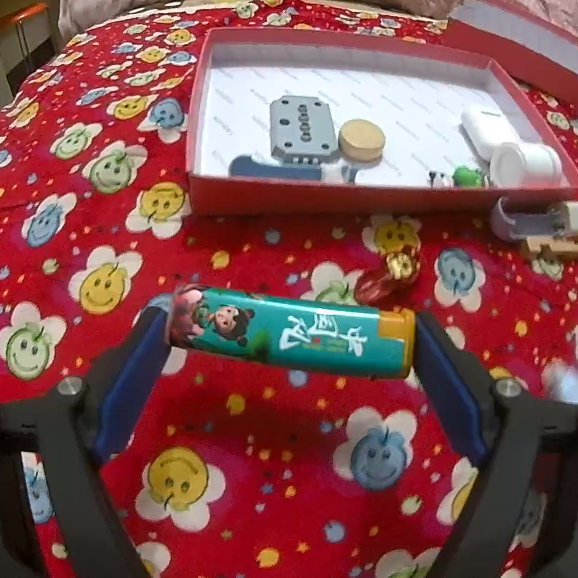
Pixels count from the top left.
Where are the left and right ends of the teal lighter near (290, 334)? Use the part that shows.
(169, 312) and (413, 347)
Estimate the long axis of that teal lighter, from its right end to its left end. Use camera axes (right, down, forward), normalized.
x=-0.99, y=-0.14, z=0.07
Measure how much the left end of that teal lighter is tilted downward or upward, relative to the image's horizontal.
8 degrees upward
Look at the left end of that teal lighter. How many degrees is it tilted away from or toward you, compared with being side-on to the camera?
3 degrees away from me
